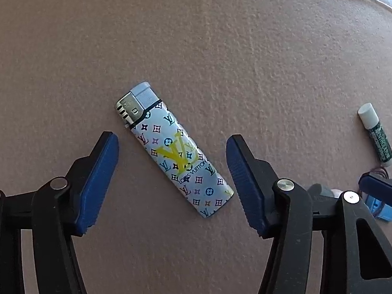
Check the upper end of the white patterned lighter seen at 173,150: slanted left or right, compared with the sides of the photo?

Left

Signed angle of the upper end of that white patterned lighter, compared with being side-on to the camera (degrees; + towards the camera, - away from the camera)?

8

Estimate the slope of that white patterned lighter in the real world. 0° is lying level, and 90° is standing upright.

0 degrees

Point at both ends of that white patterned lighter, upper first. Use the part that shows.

128,90 and 221,208

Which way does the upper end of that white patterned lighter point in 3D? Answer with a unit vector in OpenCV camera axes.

x=-0.60, y=-0.78, z=-0.16

